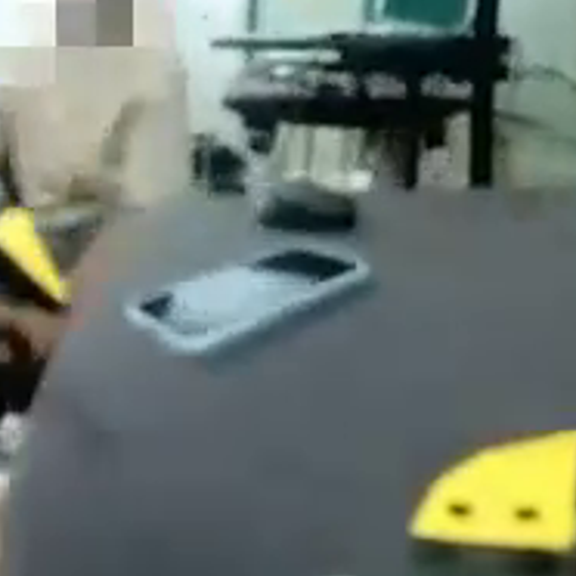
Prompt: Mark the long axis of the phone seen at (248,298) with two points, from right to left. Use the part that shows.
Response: (365,259) and (133,337)

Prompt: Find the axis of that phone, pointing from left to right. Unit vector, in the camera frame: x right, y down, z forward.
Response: x=0.79, y=-0.28, z=0.55

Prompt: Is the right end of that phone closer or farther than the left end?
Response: farther

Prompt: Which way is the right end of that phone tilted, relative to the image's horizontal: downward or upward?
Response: upward

